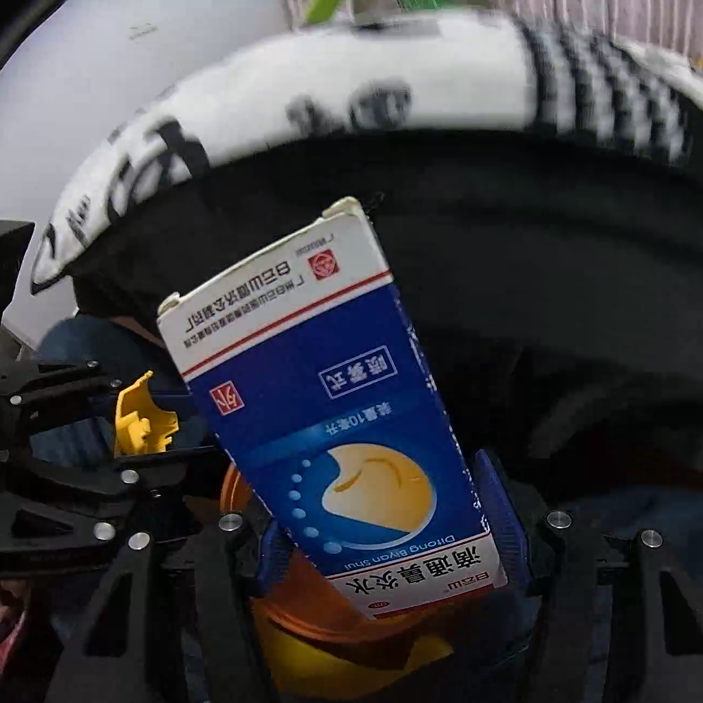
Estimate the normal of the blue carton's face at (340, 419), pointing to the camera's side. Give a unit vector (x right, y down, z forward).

[-0.07, 0.23, -0.97]

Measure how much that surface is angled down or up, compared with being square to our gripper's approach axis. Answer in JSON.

{"direction": "down", "degrees": 3}

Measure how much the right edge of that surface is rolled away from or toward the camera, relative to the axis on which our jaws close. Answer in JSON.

{"direction": "away", "degrees": 3}

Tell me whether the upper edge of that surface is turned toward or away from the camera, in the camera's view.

Toward

